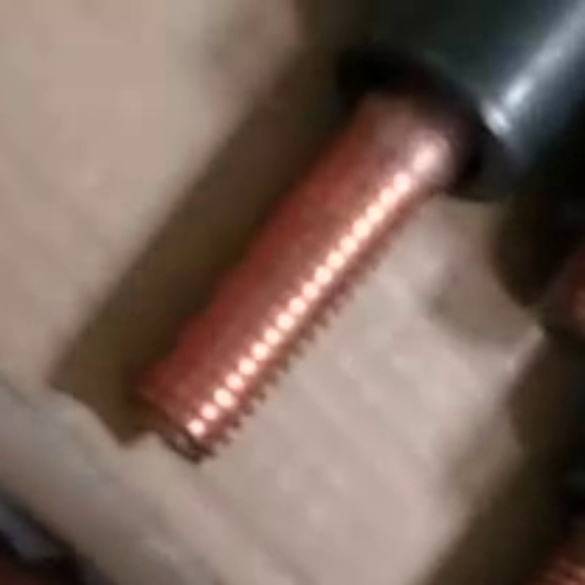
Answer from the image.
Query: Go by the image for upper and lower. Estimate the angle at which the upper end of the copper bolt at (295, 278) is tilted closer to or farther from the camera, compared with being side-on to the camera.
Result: 18 degrees farther.
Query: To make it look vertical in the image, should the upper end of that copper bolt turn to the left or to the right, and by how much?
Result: Turn it 40 degrees left.
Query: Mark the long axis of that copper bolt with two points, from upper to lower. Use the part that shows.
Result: (443, 101) and (162, 437)
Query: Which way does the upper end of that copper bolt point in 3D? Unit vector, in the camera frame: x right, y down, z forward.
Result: [0.62, -0.73, 0.30]
